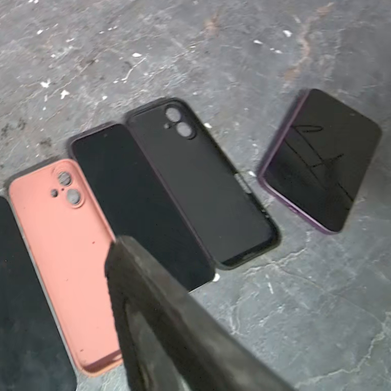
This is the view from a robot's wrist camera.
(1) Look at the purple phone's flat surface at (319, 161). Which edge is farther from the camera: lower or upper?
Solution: The upper edge
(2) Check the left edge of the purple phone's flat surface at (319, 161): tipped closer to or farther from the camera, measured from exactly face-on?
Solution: Closer to the camera
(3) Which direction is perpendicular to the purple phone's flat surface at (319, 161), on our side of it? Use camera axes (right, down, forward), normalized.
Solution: [0.47, -0.31, -0.83]
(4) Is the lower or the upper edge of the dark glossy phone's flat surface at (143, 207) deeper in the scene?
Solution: The upper edge
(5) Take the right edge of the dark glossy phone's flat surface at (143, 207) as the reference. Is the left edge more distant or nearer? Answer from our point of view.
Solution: Nearer
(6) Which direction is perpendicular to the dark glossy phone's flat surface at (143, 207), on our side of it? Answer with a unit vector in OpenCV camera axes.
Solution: [0.48, -0.29, -0.83]
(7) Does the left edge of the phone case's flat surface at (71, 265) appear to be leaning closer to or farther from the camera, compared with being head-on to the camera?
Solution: Closer to the camera
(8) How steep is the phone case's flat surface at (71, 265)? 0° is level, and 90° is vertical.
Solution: 2 deg
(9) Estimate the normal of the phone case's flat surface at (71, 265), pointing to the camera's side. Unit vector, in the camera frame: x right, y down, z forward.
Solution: [0.46, -0.29, -0.84]
